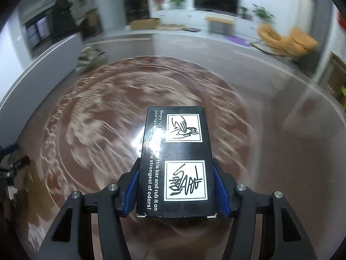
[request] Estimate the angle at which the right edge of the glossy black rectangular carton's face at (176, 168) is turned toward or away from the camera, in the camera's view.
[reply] toward the camera by 2 degrees
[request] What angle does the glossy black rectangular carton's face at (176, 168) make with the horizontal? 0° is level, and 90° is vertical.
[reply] 4 degrees
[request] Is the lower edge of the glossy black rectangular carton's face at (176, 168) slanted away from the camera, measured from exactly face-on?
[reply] nope
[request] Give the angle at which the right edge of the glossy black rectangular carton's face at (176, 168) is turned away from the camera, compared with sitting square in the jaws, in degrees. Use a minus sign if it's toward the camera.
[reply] -3
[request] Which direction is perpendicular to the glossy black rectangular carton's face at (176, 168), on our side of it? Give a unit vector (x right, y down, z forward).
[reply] (-0.06, -0.62, -0.78)
